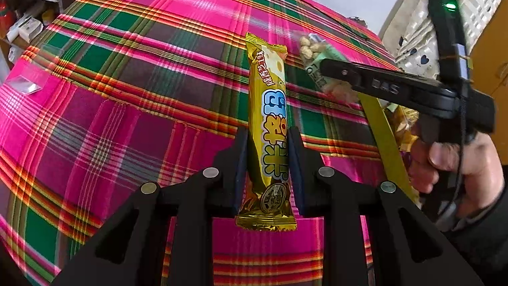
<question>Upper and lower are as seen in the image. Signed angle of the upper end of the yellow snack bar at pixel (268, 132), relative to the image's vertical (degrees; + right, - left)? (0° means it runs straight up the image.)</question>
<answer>-1</answer>
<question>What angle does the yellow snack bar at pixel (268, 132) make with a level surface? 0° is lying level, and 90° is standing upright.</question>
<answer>11°</answer>
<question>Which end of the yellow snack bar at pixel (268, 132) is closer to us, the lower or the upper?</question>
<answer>Lower</answer>
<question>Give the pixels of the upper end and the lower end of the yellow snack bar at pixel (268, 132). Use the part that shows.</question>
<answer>(266, 32) and (270, 232)</answer>
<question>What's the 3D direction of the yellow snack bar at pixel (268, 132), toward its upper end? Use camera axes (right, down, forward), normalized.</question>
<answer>[0.01, -0.96, 0.27]</answer>
